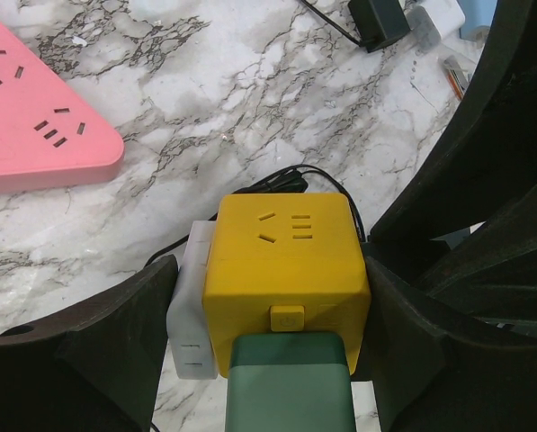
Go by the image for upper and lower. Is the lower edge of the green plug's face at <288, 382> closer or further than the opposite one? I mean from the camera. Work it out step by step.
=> Normal (right, down, forward): x=-0.04, y=-0.74, z=-0.67
Result: closer
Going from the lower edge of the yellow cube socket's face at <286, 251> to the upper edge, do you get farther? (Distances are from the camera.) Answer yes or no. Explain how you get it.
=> Normal (right, down, forward): x=-0.02, y=-0.78, z=-0.62
Result: yes
